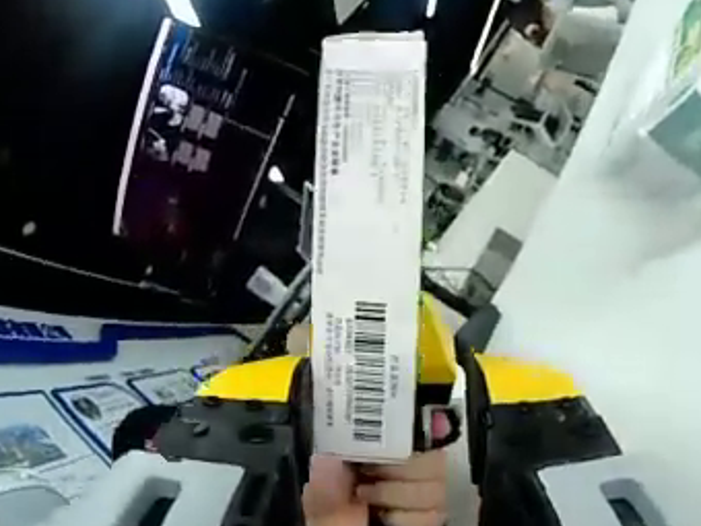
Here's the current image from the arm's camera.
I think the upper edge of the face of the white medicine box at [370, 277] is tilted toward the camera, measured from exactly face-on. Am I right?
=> Yes
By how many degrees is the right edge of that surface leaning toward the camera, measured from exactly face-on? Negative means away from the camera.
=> 6
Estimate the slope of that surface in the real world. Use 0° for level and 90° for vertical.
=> 87 degrees
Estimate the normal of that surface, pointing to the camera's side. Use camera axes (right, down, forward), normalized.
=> [-0.15, 0.13, -0.98]
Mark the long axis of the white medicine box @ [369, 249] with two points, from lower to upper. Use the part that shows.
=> [366, 465] and [375, 31]
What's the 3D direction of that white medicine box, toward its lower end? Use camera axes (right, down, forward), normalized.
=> [-0.02, 0.99, 0.13]
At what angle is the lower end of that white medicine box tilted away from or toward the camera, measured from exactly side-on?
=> 7 degrees away from the camera
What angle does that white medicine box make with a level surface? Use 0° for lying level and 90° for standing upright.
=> 31 degrees
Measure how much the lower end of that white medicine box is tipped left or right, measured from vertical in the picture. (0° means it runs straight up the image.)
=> 1 degree left
